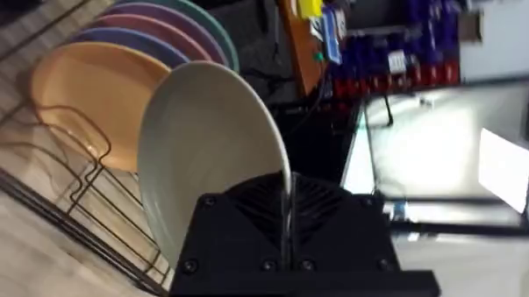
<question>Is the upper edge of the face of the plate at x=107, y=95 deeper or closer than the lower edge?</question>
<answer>Closer.</answer>
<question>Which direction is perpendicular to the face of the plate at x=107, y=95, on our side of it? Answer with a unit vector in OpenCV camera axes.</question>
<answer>[0.06, 0.64, -0.76]</answer>
